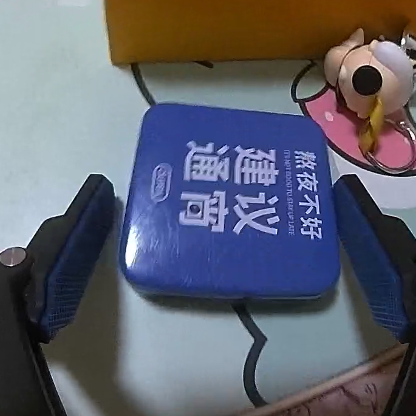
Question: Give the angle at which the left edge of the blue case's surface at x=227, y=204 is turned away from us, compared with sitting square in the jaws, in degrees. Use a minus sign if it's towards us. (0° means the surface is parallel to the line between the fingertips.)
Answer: -6

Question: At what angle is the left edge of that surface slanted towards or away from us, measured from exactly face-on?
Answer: 8 degrees towards

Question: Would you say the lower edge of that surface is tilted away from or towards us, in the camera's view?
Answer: towards

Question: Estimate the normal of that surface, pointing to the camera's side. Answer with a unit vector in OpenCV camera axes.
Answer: [0.08, -0.37, -0.93]

